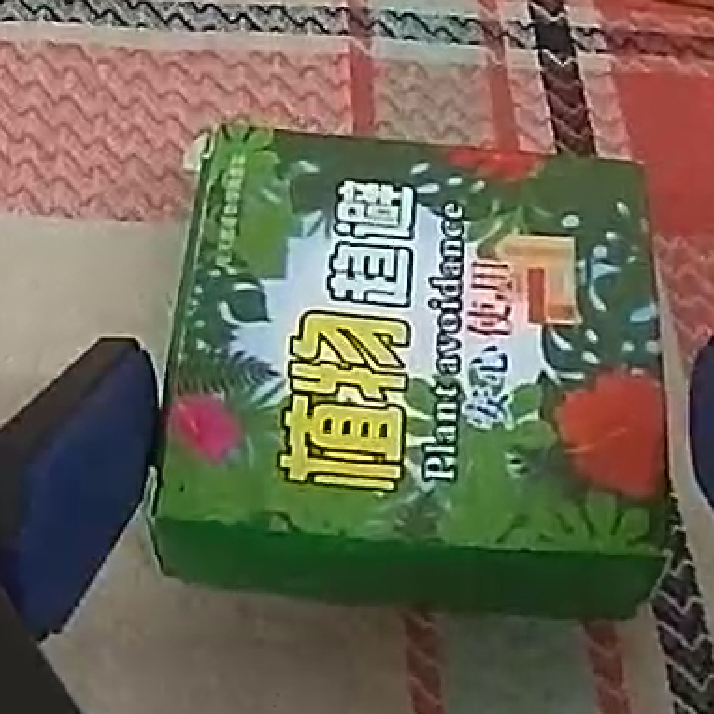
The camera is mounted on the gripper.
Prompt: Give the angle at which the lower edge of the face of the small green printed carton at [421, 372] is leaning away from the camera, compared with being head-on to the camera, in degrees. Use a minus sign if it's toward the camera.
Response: -28

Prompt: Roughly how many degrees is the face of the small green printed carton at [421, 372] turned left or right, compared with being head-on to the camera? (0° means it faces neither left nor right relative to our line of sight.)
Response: 9 degrees right.

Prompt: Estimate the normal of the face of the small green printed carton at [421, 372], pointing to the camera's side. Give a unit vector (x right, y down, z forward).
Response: [0.09, -0.48, -0.87]

